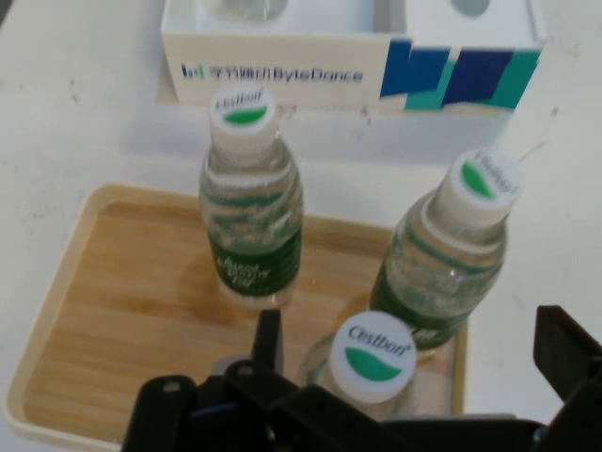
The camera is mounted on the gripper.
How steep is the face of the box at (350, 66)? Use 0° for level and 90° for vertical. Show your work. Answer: Normal (right, down, forward): [-0.05, 0.88, -0.48]
Up: [-0.01, -0.48, -0.88]
Result: 90°
